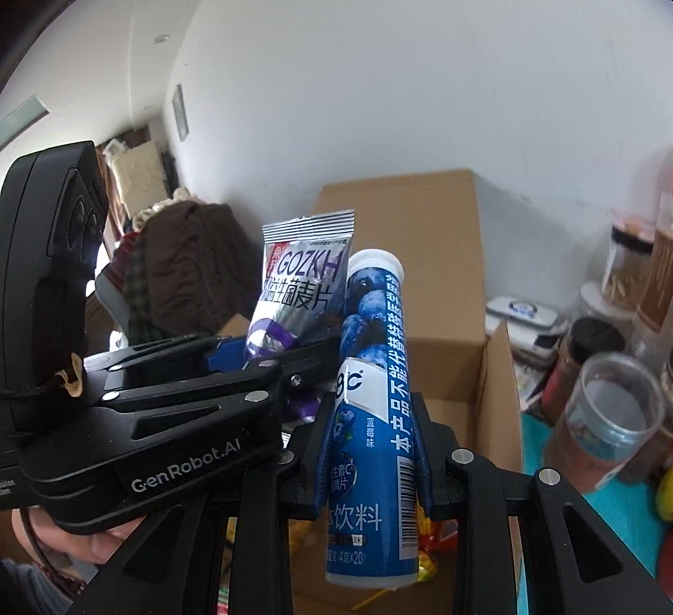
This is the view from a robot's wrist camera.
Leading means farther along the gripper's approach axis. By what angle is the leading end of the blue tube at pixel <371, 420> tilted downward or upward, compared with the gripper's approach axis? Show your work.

Ends: upper <371, 249>; lower <372, 587>
Axis, lower to upper (right, down, forward): x=0.08, y=-0.74, z=0.67
Fingers: x=0.12, y=-0.20, z=0.97
Result: 36 degrees up

